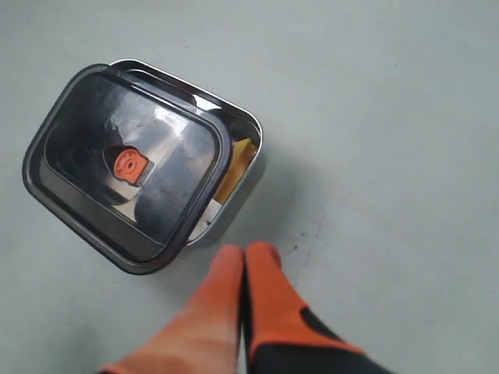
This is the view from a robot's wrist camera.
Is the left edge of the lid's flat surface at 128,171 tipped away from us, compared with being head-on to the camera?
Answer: Yep.
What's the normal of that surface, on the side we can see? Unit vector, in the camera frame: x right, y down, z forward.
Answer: x=-0.26, y=-0.32, z=-0.91
